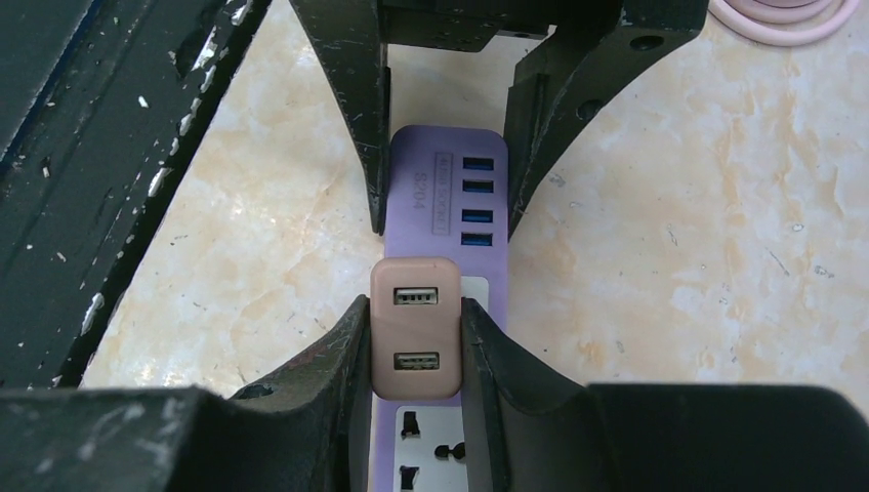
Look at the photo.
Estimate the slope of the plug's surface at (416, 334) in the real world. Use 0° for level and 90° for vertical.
2 deg
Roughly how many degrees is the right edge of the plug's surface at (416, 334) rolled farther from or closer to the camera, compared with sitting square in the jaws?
farther from the camera by 2 deg
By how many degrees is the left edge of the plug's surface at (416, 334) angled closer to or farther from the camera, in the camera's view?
closer to the camera by 1 deg
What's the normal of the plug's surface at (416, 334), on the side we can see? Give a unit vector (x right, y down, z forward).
[0.05, -0.12, -0.99]
